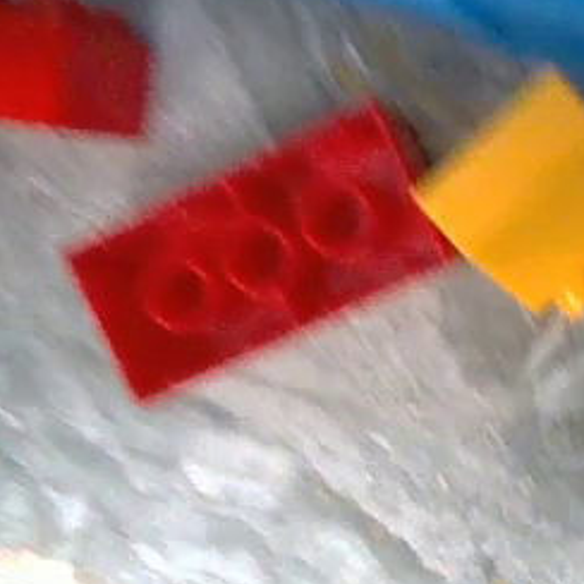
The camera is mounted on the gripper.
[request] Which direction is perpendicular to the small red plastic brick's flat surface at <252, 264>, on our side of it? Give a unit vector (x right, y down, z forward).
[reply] [-0.27, 0.12, -0.96]
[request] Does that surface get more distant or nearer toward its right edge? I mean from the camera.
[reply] nearer
